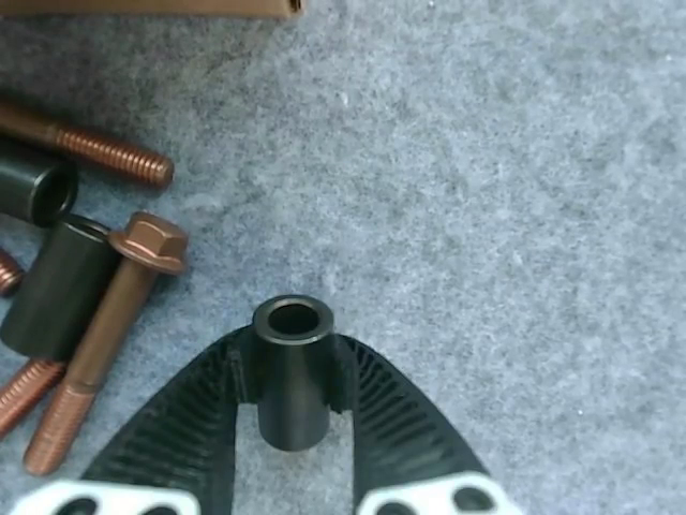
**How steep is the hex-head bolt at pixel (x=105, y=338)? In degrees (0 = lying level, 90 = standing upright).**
2 degrees

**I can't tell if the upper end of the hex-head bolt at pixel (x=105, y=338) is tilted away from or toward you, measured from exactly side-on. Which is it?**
Toward me

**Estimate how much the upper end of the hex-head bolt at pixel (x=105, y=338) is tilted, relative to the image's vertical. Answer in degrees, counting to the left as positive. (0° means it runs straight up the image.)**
-27

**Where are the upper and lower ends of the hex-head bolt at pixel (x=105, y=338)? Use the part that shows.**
(x=165, y=220) and (x=37, y=475)

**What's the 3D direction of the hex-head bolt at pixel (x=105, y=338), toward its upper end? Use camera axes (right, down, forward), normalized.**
[0.49, -0.86, -0.15]

